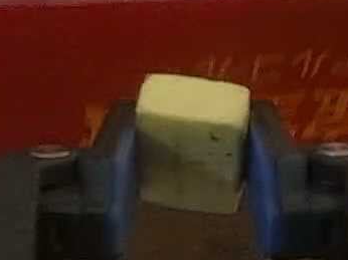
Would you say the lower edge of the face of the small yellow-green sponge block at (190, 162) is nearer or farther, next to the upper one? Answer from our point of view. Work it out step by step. Normal (right, down, forward): [-0.16, 0.57, -0.81]
Result: Farther.
